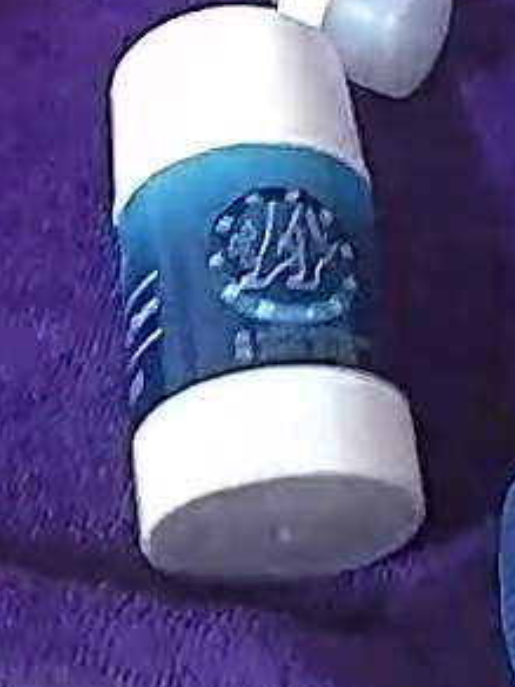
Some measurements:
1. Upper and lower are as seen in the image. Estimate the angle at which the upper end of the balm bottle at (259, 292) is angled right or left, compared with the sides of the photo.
8° left
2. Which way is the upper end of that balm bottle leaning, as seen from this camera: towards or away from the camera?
Away
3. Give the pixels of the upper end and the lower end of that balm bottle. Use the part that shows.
(220, 6) and (297, 579)
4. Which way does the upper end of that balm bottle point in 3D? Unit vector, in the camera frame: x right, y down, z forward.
x=-0.11, y=-0.87, z=0.48
